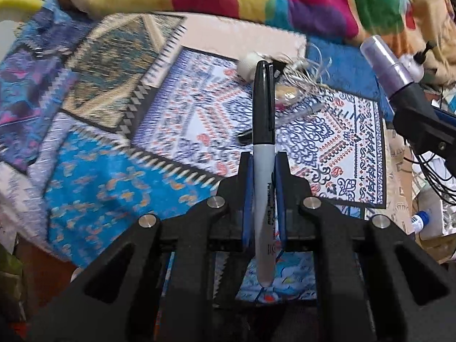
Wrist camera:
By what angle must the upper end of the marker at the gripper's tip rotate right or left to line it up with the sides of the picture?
0 degrees
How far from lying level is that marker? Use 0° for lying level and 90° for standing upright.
18 degrees
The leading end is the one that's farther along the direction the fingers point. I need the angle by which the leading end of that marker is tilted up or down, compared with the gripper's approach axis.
59 degrees up
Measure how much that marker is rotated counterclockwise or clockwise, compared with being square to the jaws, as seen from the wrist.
1 degree counterclockwise
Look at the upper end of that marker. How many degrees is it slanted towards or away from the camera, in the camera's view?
3 degrees towards the camera
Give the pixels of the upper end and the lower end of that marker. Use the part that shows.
(x=263, y=60) and (x=264, y=287)
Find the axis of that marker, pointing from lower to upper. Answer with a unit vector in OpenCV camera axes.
x=0.01, y=-1.00, z=-0.03
